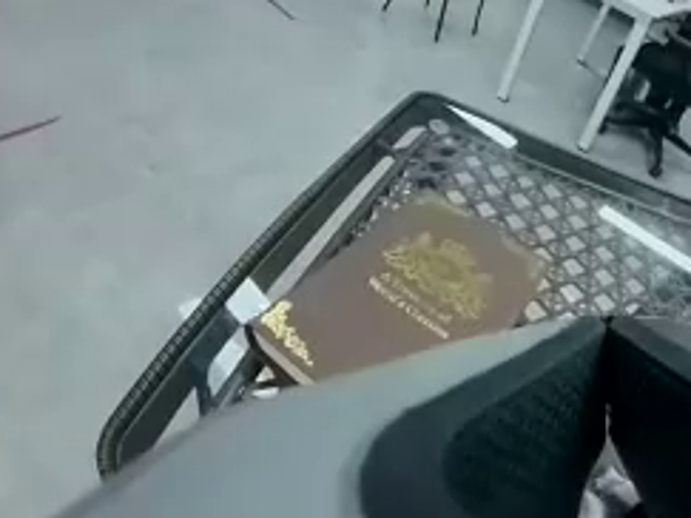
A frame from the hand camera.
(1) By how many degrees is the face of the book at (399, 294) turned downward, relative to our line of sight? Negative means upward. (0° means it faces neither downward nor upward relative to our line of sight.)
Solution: -35
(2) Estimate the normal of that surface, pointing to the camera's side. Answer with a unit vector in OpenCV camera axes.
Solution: x=0.06, y=-0.62, z=-0.78
